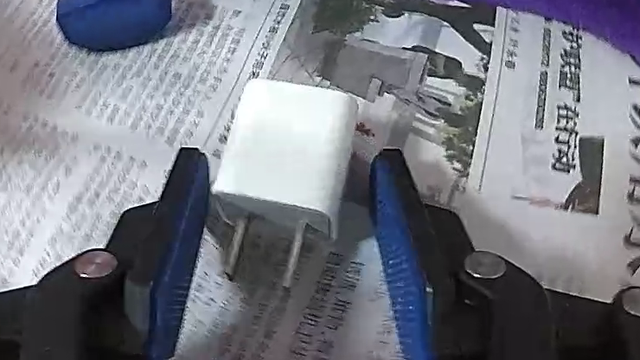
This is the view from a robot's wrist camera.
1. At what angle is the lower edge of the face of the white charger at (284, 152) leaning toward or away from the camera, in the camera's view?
23 deg toward the camera
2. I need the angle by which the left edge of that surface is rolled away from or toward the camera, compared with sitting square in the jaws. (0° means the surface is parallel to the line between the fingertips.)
5 deg away from the camera
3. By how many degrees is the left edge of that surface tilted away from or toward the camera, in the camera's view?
6 deg away from the camera
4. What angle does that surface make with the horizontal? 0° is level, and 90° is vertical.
2 deg
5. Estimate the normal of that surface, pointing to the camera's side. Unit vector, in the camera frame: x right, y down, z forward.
(-0.03, -0.34, -0.94)
